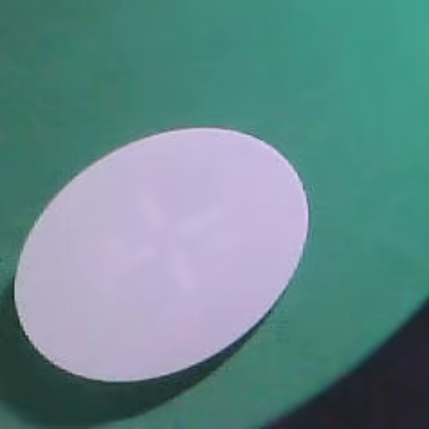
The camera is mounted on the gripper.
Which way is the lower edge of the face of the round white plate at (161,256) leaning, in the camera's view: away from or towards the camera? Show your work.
Normal (right, down, forward): x=-0.29, y=-0.51, z=-0.81
Result: towards the camera
